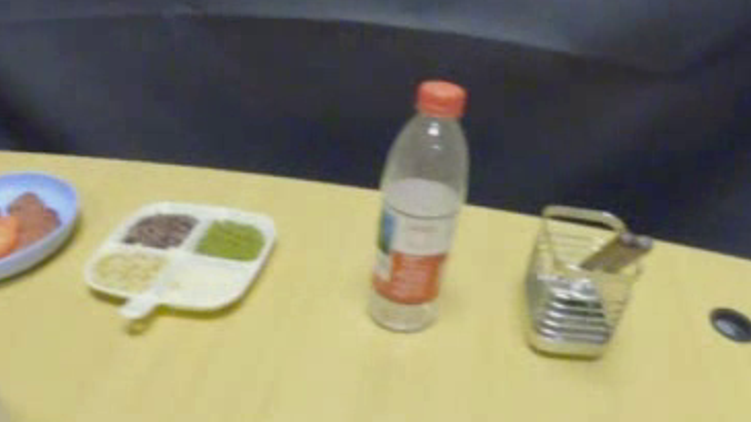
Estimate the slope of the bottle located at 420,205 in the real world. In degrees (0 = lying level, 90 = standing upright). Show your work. Ends: lower 400,331; upper 440,80
Axis, upper to lower (right, down, forward): [-0.09, 0.91, 0.40]
Up: [0.07, -0.88, -0.46]
Result: 86°
